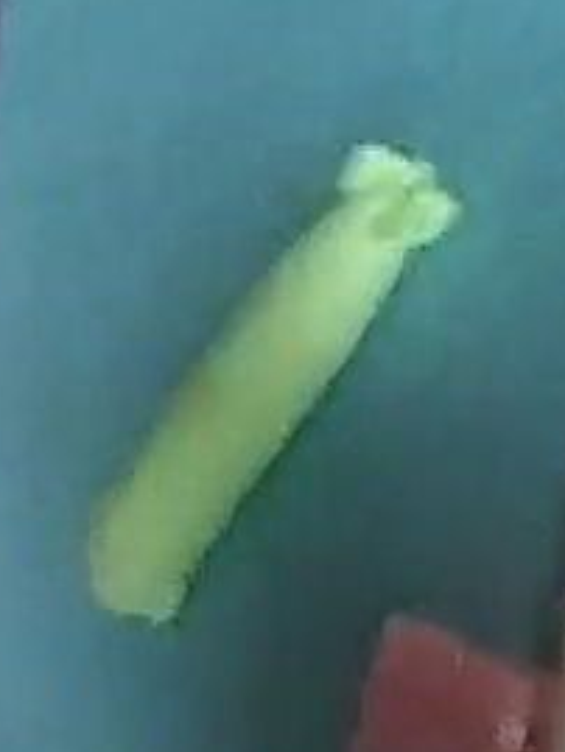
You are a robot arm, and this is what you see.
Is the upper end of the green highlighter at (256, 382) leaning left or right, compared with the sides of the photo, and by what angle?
Right by 36 degrees
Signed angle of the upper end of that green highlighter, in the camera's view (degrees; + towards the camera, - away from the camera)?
23
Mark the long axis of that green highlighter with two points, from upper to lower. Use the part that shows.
(422, 163) and (102, 608)
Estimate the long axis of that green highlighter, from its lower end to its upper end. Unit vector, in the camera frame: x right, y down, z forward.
[0.59, -0.72, -0.36]
